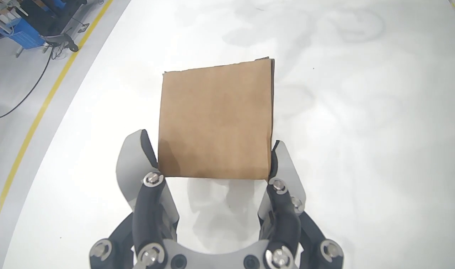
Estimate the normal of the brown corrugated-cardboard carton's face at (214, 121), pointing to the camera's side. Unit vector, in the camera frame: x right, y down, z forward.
(-0.12, -0.27, -0.96)
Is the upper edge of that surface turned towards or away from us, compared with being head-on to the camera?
away from us
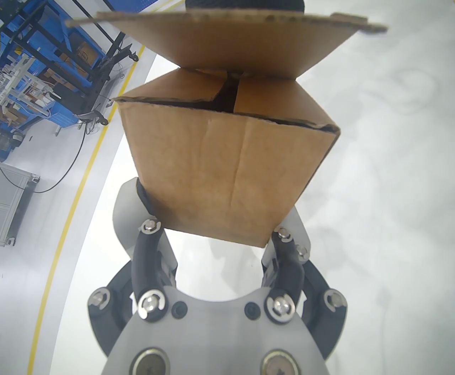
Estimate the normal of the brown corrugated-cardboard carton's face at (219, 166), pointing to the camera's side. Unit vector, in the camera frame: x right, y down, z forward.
(-0.15, 0.67, -0.72)
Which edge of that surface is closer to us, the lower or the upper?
the upper edge
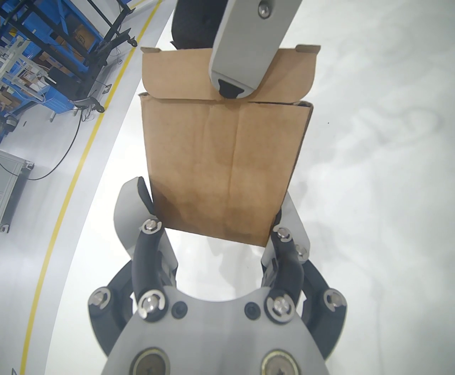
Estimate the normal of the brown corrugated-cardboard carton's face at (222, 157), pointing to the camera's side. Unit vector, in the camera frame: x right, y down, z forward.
(-0.15, 0.40, -0.90)
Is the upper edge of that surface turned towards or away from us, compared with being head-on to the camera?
towards us
